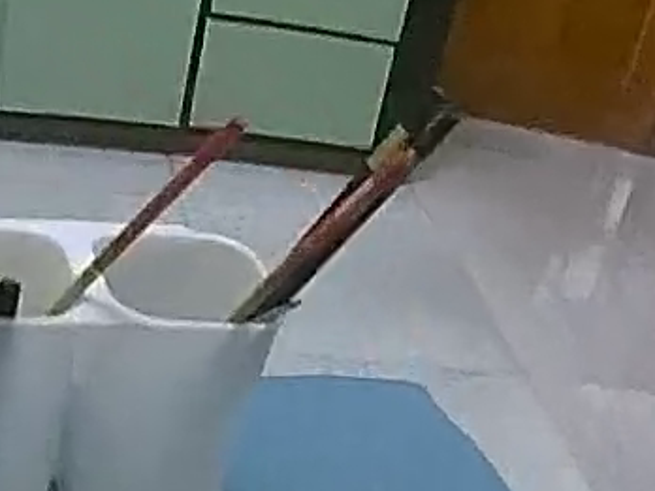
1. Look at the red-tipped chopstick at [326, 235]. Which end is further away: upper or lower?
the lower end
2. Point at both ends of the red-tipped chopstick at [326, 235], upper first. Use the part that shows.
[413, 144] and [240, 327]
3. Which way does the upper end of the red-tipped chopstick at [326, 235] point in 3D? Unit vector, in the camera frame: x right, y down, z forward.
x=0.67, y=-0.71, z=-0.22
